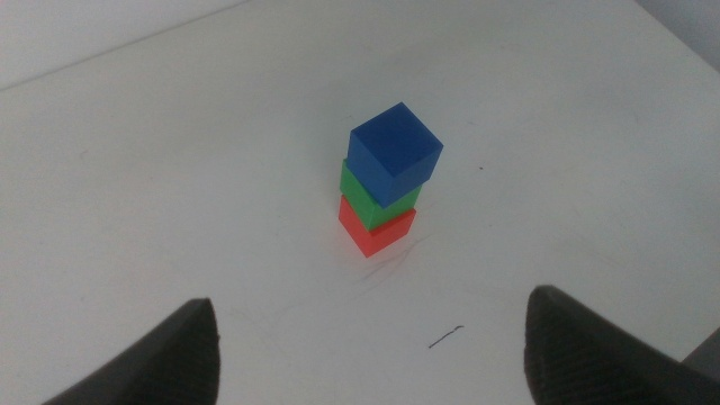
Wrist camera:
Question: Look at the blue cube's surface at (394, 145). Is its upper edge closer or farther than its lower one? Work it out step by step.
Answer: Normal (right, down, forward): [0.07, -0.38, -0.92]
Result: Farther.

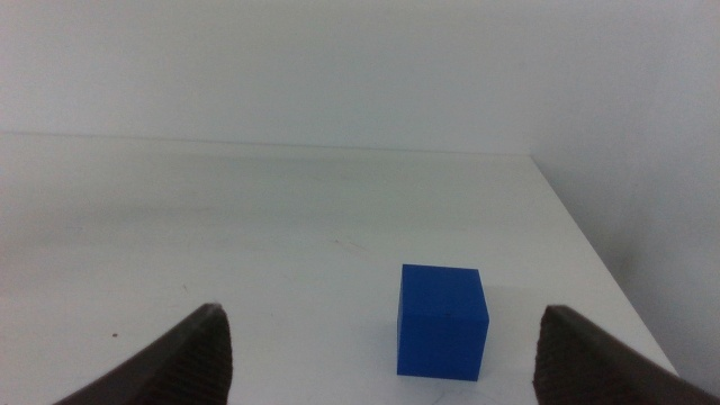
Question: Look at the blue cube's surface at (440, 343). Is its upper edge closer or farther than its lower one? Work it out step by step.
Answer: Normal (right, down, forward): [-0.08, 0.53, -0.84]
Result: Closer.

